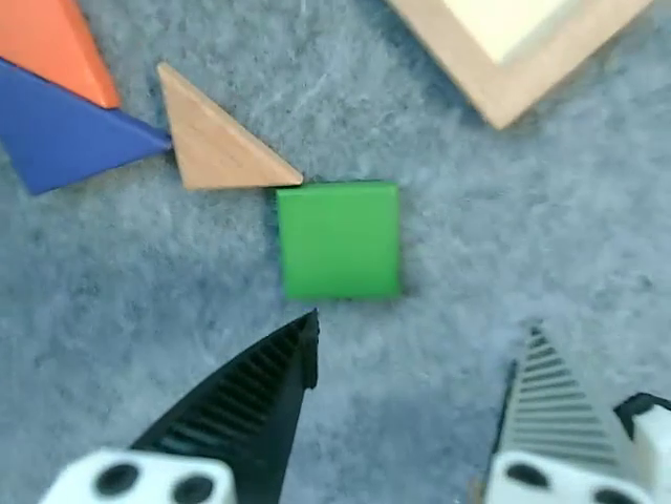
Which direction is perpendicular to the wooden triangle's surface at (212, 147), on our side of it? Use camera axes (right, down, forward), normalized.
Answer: (-0.05, 0.39, -0.92)
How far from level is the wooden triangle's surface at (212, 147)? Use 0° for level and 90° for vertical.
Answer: 1°.
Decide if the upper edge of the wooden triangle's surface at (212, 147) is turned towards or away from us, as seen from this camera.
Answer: Towards.
